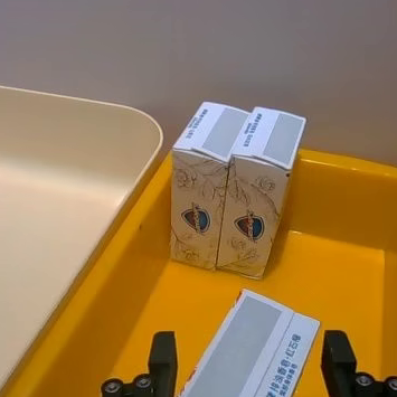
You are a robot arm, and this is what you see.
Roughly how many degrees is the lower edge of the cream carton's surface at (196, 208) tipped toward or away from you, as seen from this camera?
Away by 40°.
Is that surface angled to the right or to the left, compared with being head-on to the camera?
Left.
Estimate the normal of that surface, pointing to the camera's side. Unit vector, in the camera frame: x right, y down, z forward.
x=-0.32, y=0.59, z=-0.74
